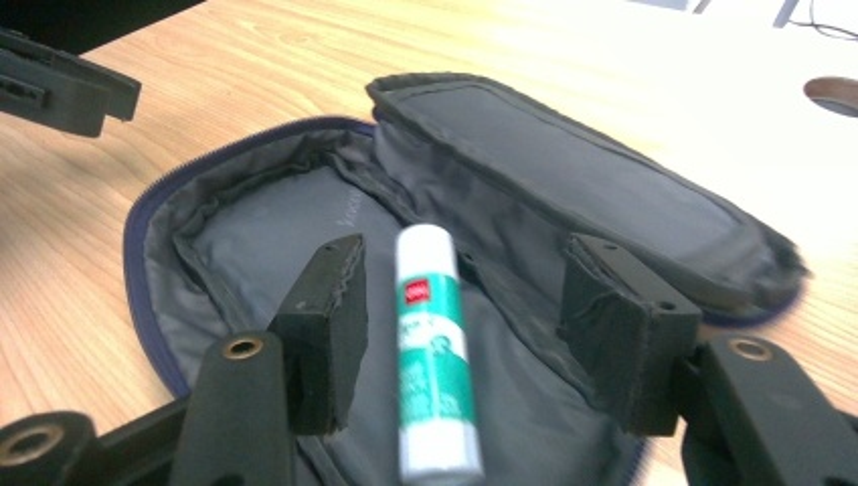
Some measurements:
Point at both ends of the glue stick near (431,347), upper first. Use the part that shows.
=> (420,225) and (444,485)
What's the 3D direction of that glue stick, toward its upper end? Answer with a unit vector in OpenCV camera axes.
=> (-0.08, -0.76, 0.64)
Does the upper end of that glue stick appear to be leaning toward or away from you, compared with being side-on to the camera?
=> away
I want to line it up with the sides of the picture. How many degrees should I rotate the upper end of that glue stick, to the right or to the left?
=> turn it 5 degrees right
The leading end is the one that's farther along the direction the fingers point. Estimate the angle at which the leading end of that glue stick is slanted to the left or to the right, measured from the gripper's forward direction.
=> 5 degrees left
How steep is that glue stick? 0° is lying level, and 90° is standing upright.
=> 1 degree
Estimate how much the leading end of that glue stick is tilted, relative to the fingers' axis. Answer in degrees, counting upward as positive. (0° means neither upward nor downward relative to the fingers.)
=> 33
